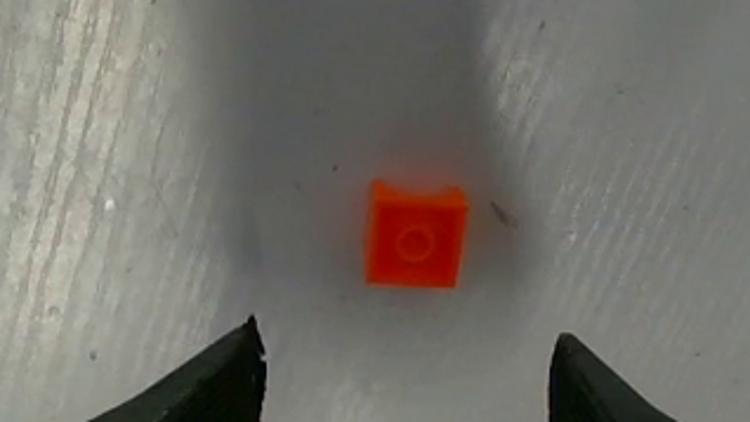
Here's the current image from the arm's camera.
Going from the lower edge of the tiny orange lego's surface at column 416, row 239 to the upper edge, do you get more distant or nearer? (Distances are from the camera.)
nearer
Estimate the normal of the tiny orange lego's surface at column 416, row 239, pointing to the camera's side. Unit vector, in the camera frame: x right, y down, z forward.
[-0.03, 0.31, -0.95]
